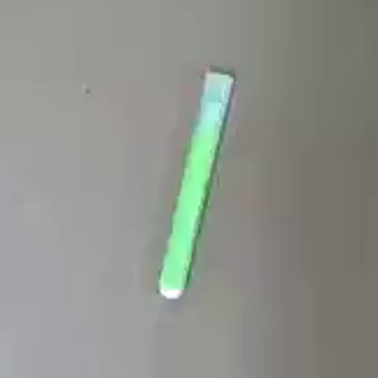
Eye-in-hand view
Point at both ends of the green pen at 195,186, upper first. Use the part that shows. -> 222,71 and 169,298
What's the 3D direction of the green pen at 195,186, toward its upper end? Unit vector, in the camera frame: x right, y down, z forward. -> (0.23, -0.97, -0.04)
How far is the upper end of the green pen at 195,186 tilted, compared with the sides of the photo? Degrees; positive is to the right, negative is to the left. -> 13
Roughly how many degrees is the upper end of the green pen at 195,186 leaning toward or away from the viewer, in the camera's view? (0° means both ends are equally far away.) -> Toward the viewer by 2 degrees.
